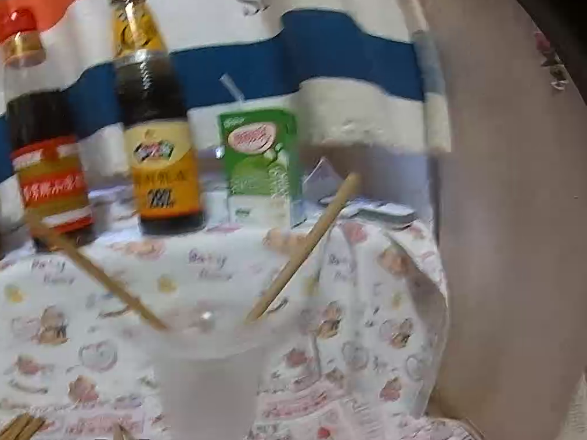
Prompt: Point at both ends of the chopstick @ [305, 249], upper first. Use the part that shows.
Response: [357, 174] and [247, 323]

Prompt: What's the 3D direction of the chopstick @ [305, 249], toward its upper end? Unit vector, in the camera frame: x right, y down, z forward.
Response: x=0.59, y=-0.81, z=-0.02

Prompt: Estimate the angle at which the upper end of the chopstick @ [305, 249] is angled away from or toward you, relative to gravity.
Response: 7 degrees away

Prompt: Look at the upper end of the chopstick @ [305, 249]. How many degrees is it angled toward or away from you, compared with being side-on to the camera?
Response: 4 degrees toward

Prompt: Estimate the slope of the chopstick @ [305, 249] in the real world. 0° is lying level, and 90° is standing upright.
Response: 52 degrees

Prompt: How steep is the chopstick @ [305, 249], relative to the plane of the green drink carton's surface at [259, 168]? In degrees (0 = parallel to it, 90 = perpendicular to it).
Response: 15 degrees

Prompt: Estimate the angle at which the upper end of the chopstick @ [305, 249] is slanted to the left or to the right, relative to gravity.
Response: 37 degrees right

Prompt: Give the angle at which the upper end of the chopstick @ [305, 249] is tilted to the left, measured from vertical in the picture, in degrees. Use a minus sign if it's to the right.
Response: -36

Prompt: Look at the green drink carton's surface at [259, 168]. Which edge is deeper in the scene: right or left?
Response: left

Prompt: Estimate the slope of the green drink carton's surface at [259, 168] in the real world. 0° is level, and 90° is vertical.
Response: 90 degrees

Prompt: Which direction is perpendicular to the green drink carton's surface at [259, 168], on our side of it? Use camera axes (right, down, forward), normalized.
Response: x=-0.31, y=0.13, z=-0.94

